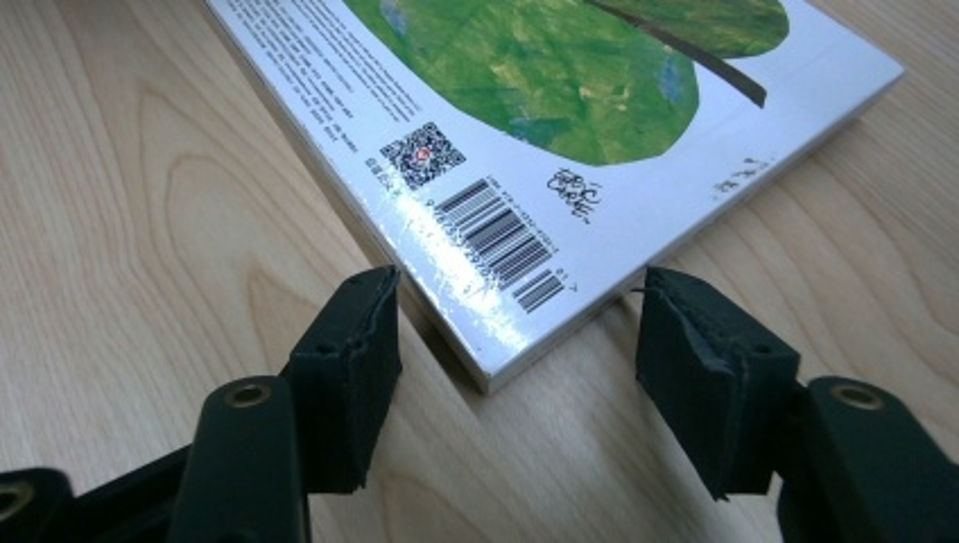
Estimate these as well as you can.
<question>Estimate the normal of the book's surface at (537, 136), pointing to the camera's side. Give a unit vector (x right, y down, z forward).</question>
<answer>(-0.03, -0.40, -0.92)</answer>
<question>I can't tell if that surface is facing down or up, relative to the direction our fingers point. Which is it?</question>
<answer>up</answer>
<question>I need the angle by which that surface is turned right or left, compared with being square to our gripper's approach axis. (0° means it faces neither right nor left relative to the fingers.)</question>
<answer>left by 3°</answer>
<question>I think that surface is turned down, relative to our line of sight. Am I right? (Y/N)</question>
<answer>N</answer>
